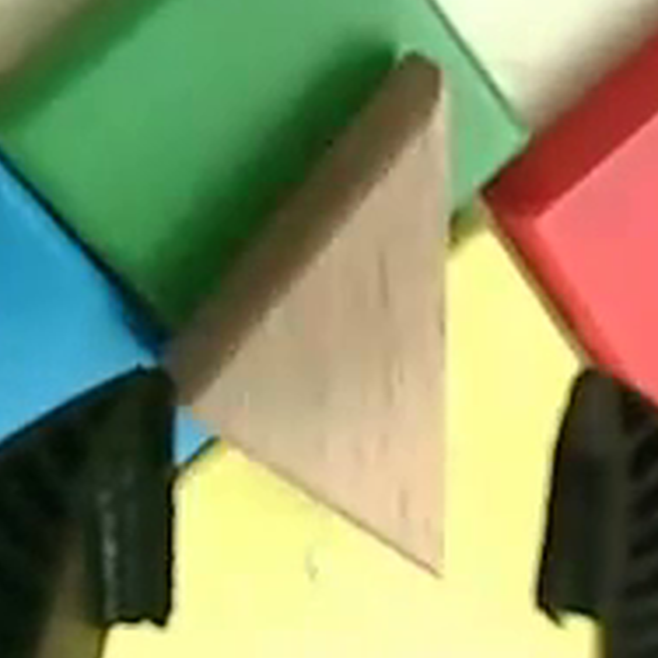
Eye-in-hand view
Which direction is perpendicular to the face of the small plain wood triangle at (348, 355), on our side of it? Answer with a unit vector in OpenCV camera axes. x=0.50, y=0.39, z=-0.77
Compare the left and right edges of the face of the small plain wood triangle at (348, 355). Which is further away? right
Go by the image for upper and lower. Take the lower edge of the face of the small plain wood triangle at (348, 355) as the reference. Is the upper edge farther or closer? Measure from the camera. closer
